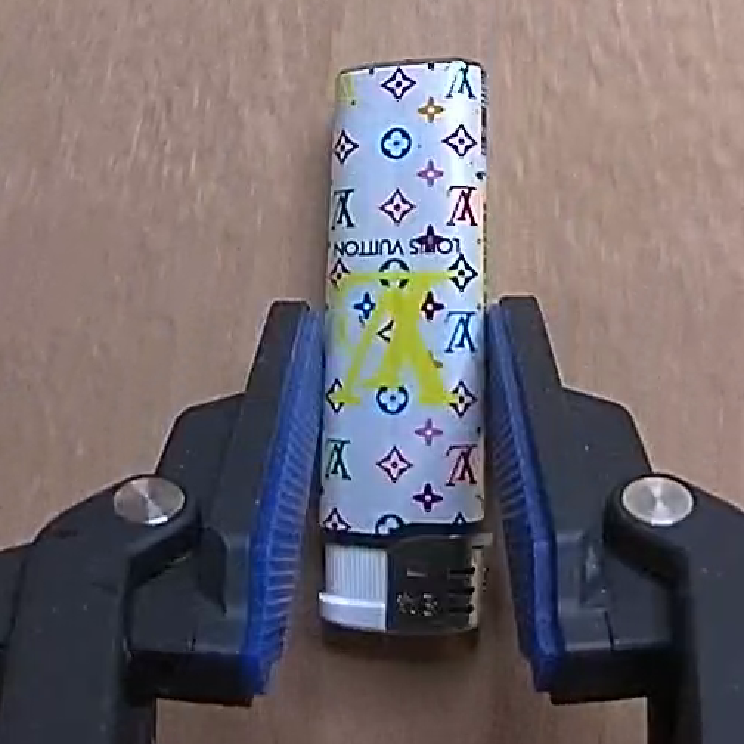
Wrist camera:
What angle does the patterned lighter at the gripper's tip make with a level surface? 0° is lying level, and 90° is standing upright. 1°
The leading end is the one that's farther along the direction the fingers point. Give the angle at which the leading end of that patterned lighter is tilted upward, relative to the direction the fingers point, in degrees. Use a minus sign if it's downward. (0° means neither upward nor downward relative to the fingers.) 58
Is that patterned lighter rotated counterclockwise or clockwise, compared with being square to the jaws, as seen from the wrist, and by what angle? 0°
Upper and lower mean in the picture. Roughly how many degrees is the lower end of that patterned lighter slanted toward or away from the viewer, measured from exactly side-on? 1° toward the viewer
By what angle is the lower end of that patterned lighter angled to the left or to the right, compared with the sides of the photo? 0°
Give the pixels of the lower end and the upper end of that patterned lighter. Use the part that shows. (406, 632) and (402, 59)
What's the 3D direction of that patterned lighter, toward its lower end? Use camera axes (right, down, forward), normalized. x=0.00, y=1.00, z=0.00
